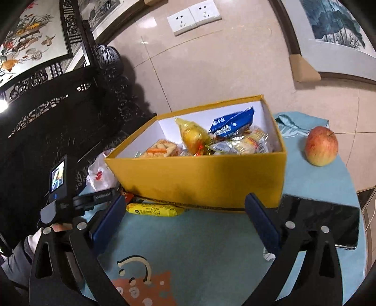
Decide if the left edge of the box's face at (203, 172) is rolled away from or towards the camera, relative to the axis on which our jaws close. Away.
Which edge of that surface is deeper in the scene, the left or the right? Left.
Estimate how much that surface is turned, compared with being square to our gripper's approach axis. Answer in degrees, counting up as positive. -25
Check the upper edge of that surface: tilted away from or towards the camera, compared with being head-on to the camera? Towards.
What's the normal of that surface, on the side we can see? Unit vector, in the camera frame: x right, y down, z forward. [-0.35, 0.60, -0.72]
